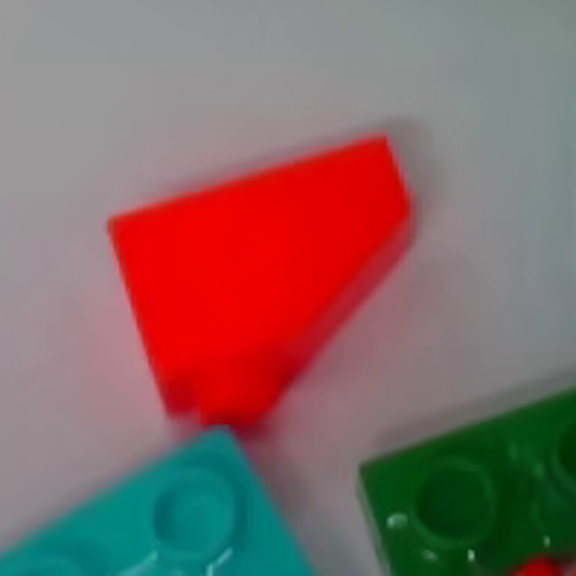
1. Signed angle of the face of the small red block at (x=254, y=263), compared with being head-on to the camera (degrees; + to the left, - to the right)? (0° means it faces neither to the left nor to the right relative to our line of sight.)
1
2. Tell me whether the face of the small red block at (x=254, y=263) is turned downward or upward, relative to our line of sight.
Upward.
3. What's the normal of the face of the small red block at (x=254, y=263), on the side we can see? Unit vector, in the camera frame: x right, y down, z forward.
x=0.00, y=-0.29, z=-0.96
